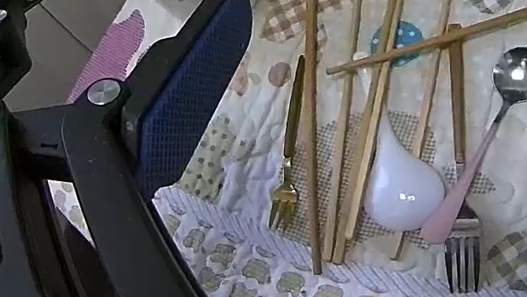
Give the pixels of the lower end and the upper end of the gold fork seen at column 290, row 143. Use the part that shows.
column 281, row 231 and column 302, row 54
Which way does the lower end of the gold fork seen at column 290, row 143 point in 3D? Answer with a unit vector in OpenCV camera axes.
x=-0.17, y=0.97, z=-0.18
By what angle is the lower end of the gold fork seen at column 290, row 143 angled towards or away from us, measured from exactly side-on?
12 degrees towards.
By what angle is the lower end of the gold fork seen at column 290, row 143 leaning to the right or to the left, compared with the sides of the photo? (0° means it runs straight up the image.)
7 degrees left.
